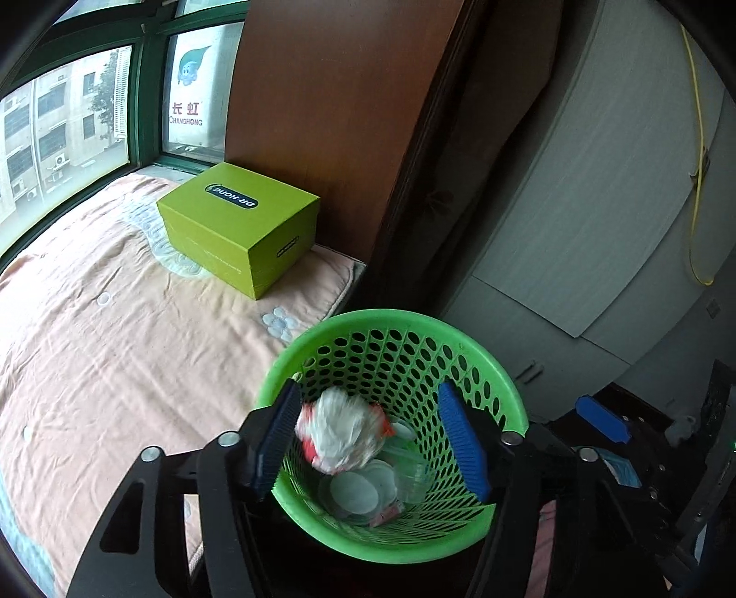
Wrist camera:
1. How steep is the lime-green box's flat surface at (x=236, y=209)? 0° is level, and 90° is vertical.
6°
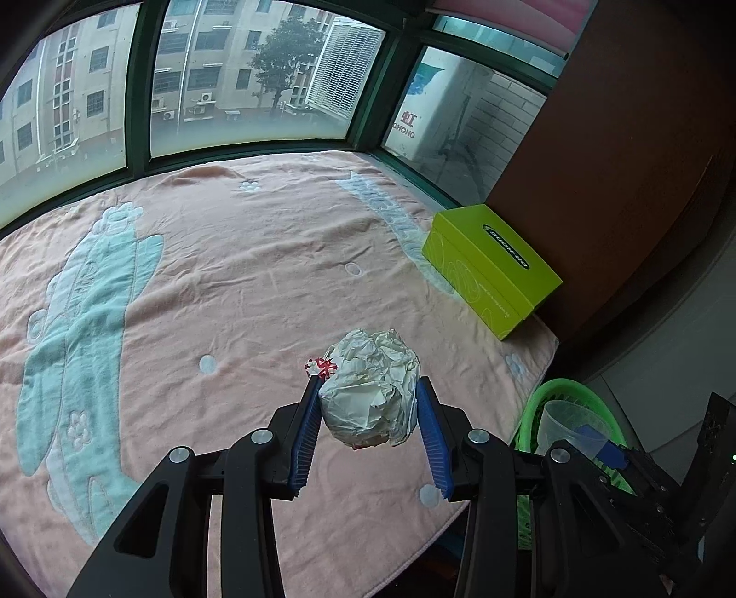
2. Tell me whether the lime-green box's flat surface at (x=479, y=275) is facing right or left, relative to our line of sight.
left
